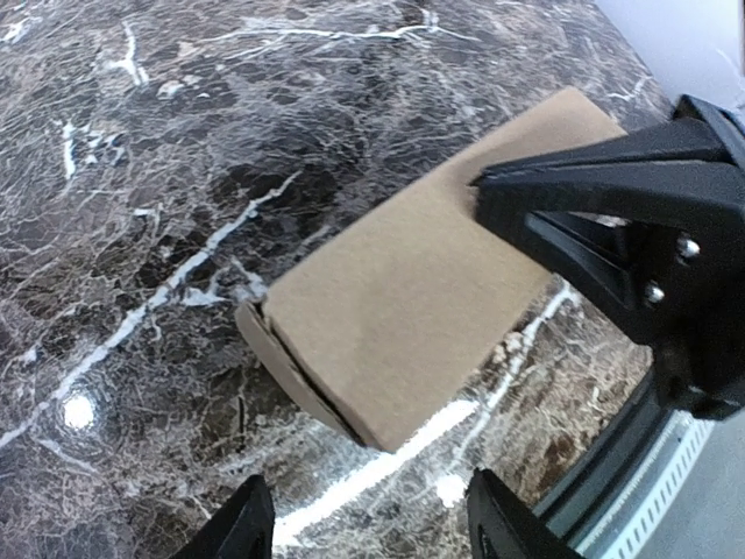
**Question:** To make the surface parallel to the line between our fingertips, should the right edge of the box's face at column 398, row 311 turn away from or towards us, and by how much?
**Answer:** Turn it towards us by 14°

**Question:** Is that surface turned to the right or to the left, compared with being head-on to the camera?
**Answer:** To the right

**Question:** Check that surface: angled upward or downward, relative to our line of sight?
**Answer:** Upward

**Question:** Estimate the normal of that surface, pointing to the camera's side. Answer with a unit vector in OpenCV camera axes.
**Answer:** (0.24, -0.36, -0.90)

